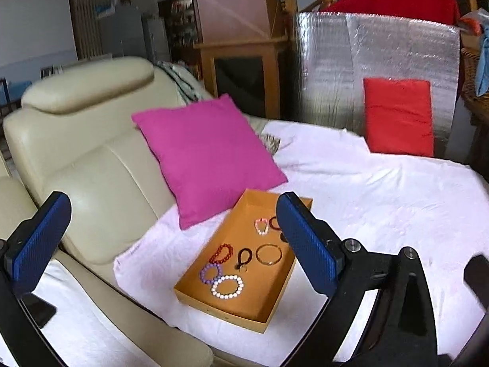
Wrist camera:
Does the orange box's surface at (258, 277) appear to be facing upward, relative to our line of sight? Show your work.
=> Normal (right, down, forward): (-0.03, -0.82, -0.57)
Result: Yep
